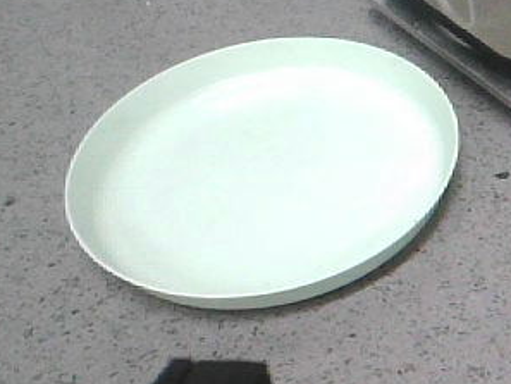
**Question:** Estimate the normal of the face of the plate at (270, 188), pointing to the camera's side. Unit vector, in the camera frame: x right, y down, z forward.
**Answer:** [-0.24, -0.72, -0.66]

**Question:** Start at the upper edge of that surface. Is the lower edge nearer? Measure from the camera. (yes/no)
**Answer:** Yes

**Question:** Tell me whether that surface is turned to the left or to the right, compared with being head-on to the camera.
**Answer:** To the left

